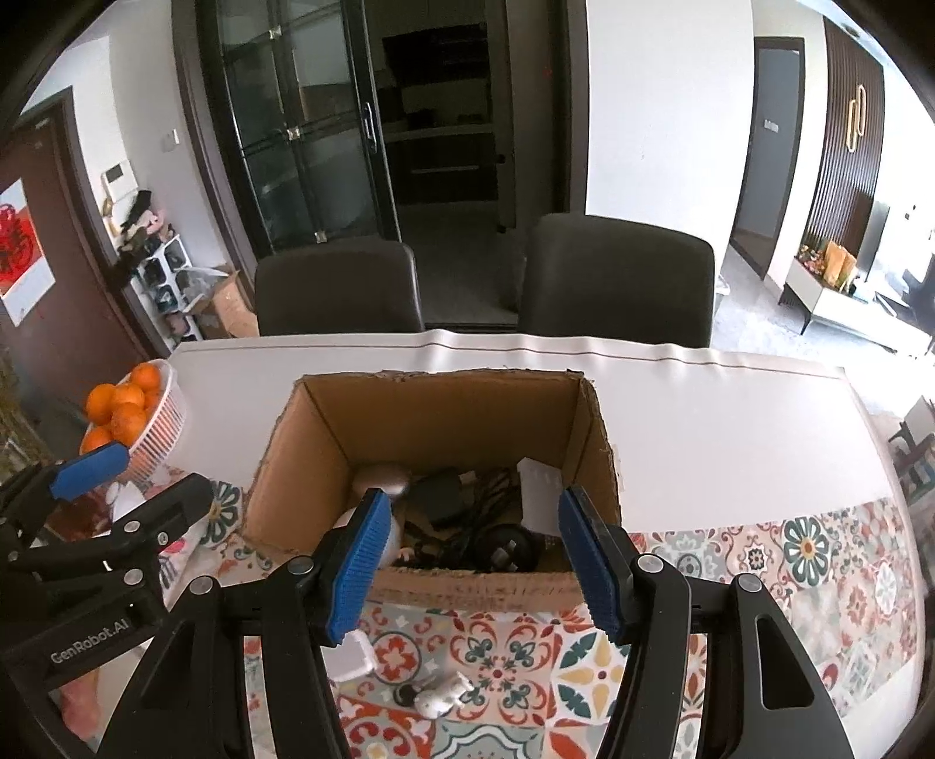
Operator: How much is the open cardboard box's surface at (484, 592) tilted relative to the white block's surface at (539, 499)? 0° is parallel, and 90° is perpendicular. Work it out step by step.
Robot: Normal (right, down, forward): x=-0.08, y=0.72, z=-0.69
Other normal: x=0.36, y=-0.63, z=-0.69
Result: 90°
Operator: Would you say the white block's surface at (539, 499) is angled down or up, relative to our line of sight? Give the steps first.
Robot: Normal (right, down, forward): x=0.36, y=-0.63, z=-0.69
Result: up
